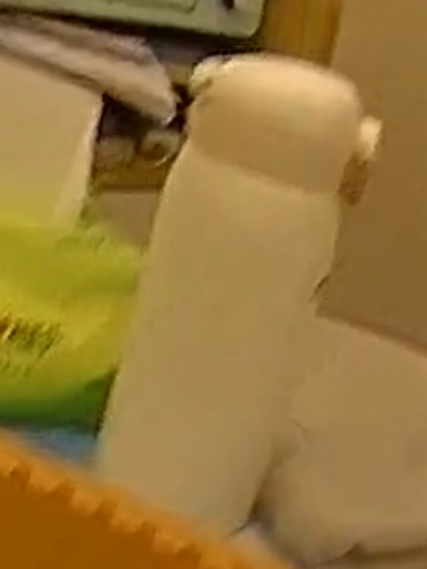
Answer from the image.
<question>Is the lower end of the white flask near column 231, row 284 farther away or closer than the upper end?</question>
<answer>Farther away.</answer>
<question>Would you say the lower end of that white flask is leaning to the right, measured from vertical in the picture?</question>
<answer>No.</answer>
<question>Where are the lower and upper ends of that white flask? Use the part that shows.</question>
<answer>column 166, row 513 and column 288, row 55</answer>
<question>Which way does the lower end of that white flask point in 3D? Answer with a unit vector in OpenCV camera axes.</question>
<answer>x=-0.27, y=0.92, z=0.29</answer>
